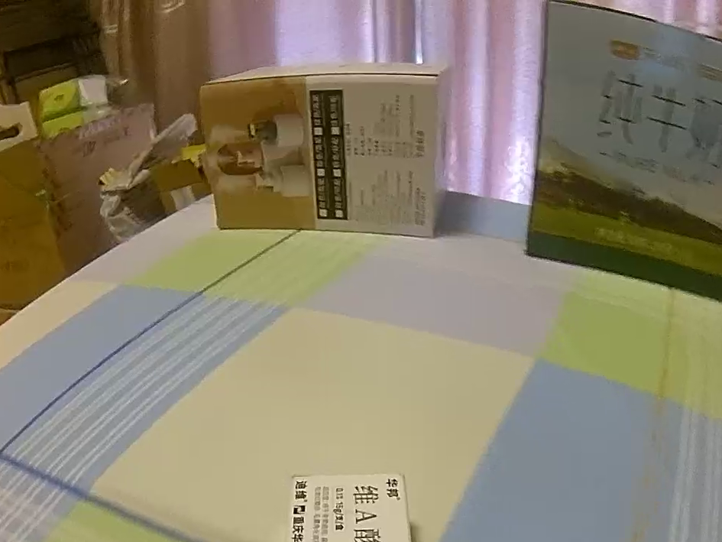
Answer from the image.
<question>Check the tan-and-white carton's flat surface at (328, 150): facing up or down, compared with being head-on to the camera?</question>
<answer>Down</answer>
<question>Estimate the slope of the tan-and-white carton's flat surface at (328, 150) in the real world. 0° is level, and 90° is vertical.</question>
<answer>90°</answer>
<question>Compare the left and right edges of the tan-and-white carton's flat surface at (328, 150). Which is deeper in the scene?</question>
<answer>The left edge</answer>
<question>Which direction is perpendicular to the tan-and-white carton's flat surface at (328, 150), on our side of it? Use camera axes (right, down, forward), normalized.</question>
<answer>[-0.22, 0.39, -0.89]</answer>
